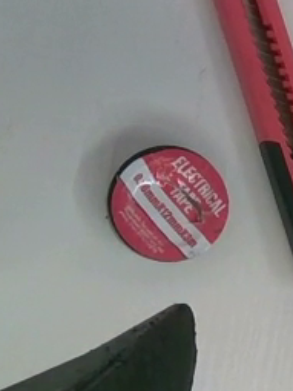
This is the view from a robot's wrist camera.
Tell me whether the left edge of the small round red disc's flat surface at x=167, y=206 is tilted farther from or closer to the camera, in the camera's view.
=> closer to the camera
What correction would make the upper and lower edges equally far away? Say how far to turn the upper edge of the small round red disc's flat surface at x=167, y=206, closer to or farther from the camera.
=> turn it closer to the camera by 3°
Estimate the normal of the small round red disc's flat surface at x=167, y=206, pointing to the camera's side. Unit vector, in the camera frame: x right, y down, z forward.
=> [0.13, -0.06, -0.99]
